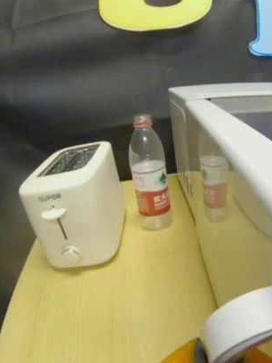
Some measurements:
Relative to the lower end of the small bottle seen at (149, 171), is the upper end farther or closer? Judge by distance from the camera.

closer

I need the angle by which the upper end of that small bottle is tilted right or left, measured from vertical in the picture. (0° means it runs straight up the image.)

7 degrees left

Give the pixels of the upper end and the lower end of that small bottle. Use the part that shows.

(142, 114) and (157, 229)

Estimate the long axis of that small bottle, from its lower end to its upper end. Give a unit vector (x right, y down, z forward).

(-0.14, -0.96, -0.24)

